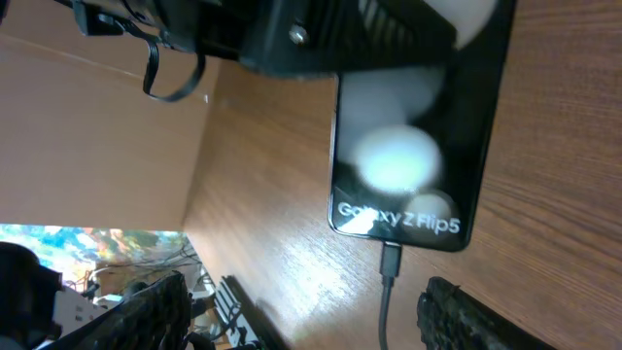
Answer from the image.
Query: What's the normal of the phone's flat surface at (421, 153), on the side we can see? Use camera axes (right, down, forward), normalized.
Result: [-0.36, 0.19, -0.91]
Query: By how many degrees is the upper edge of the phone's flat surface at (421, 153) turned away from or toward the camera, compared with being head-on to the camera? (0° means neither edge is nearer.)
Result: Toward by 7°
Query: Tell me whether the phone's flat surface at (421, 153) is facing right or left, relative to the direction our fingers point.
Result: Left
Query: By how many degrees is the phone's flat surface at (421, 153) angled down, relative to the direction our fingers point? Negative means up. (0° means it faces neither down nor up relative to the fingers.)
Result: -13
